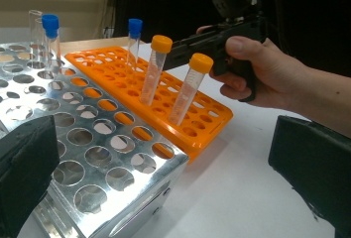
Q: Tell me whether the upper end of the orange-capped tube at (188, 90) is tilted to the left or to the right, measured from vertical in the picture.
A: right
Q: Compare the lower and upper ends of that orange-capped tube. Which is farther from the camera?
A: lower
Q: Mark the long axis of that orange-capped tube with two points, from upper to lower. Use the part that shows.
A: (204, 54) and (173, 123)
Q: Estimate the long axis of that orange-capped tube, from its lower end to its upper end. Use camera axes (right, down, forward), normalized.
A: x=0.31, y=-0.72, z=-0.62
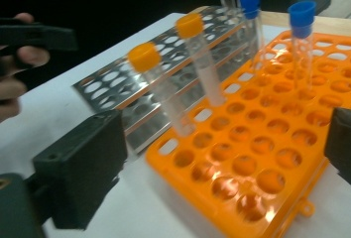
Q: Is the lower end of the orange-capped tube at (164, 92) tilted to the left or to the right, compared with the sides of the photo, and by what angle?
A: right by 29 deg
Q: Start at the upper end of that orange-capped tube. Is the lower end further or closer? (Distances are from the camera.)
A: further
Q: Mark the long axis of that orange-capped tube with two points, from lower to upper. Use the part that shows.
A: (187, 135) and (138, 45)
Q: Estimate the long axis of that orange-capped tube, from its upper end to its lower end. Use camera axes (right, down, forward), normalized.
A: x=0.37, y=0.67, z=0.64
